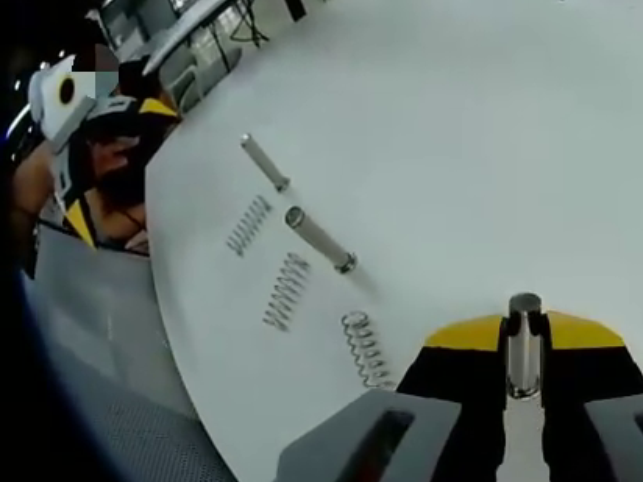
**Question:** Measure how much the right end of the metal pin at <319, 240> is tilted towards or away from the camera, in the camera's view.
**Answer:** 45° away from the camera

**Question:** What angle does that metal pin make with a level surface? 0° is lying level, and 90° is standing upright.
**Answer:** 89°

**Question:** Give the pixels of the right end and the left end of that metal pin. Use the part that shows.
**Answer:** <353, 268> and <287, 211>

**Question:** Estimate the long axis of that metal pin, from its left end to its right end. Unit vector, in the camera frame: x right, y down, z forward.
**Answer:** x=0.55, y=0.45, z=0.70

